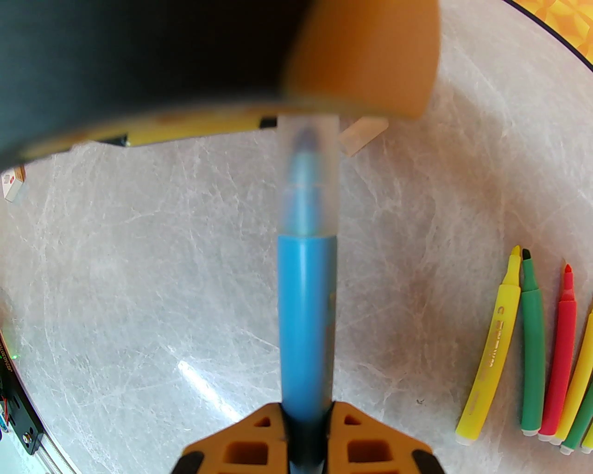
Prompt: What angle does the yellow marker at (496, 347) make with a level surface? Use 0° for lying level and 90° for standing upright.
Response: 2 degrees

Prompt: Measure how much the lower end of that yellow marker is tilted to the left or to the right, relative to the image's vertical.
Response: left by 15 degrees

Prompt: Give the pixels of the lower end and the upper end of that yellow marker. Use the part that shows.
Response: (461, 444) and (515, 245)

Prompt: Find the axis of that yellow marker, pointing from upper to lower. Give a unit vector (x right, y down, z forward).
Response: [-0.32, 0.92, -0.23]

